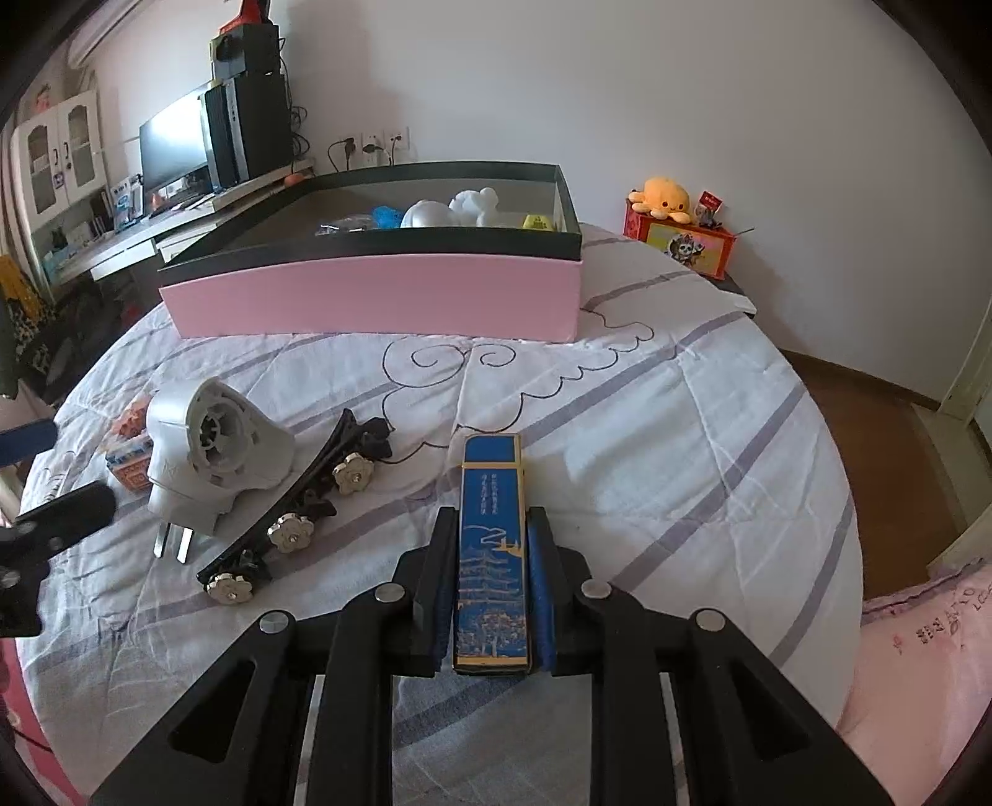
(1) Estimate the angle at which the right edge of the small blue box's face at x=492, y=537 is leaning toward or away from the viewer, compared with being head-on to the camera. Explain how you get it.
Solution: Normal (right, down, forward): x=0.02, y=-0.80, z=-0.60
Result: Away from the viewer by 1 degree.
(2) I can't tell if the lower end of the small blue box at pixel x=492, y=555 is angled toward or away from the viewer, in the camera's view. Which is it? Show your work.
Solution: Ends: lower x=494, y=674; upper x=489, y=434
Axis, upper to lower (right, down, forward): x=0.02, y=0.61, z=-0.79
Result: Toward the viewer.
